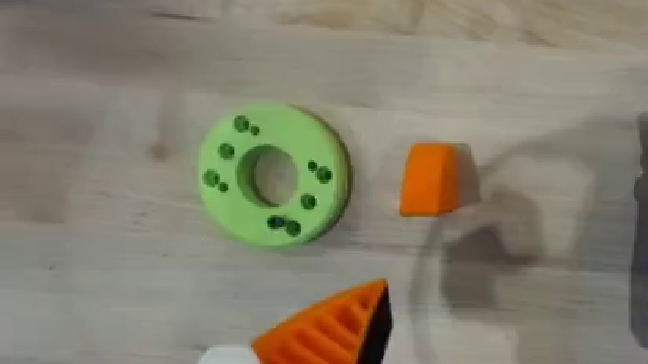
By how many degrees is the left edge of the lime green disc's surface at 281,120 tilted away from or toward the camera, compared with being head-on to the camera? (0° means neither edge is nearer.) away from the camera by 23°
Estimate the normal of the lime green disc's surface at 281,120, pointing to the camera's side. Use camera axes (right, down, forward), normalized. (-0.32, -0.02, -0.95)
